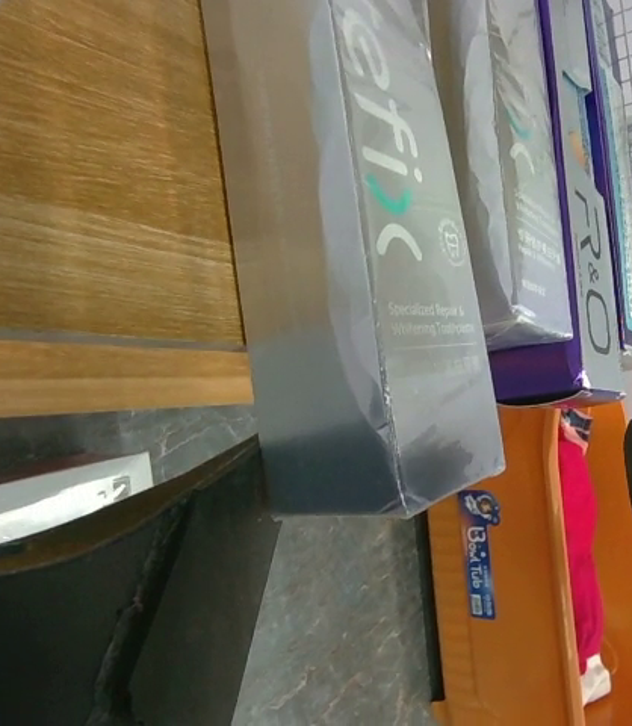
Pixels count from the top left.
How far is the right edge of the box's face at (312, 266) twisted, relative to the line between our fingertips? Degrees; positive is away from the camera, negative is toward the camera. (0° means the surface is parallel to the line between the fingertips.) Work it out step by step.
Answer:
Normal (right, down, forward): [-0.65, 0.04, -0.76]
Line between the fingertips: [0.97, -0.01, -0.24]
Result: -26
